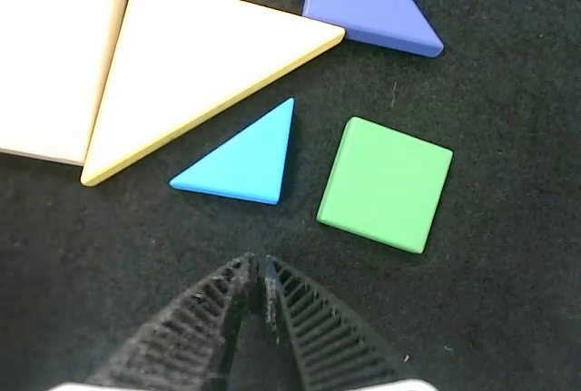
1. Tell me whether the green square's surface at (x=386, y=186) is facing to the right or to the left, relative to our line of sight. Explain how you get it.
Normal (right, down, forward): x=0.09, y=-0.11, z=-0.99
Result: Right
